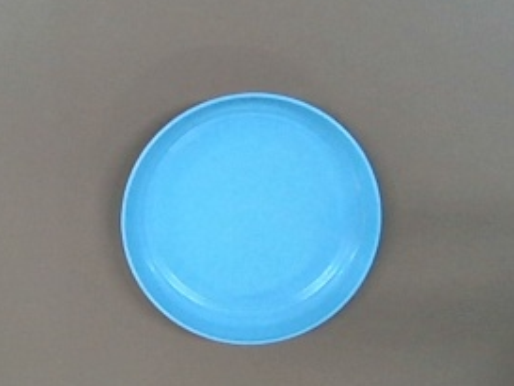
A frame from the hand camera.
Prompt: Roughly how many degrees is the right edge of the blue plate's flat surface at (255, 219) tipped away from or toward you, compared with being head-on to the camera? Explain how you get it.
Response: Normal (right, down, forward): [0.11, 0.19, -0.98]
Result: Away from me by 6 degrees

